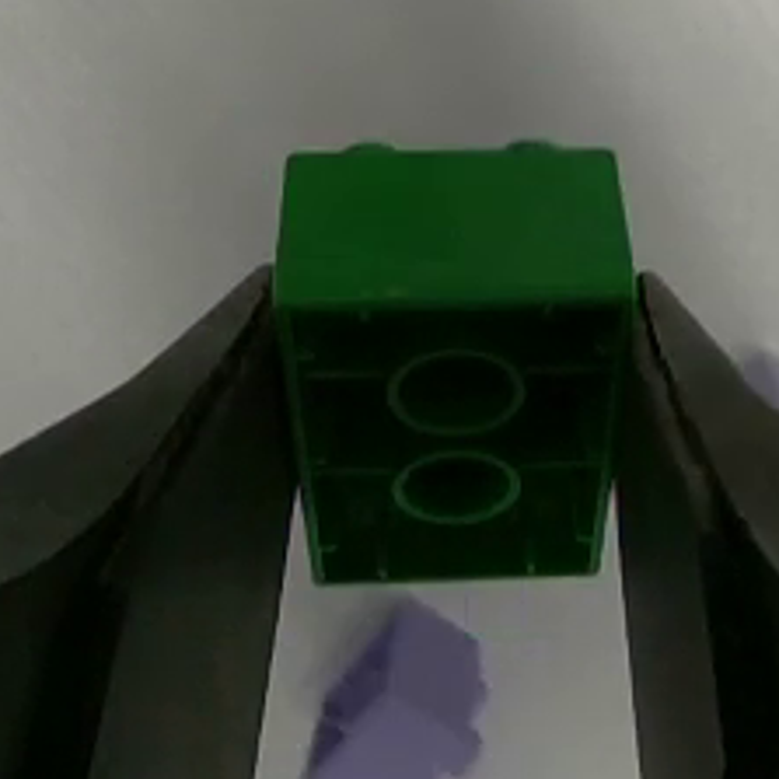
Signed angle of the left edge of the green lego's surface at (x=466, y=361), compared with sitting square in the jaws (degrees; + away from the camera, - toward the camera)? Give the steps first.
Normal (right, down, forward): x=-0.03, y=0.82, z=-0.57
Line between the fingertips: x=1.00, y=0.02, z=-0.09
Result: -2
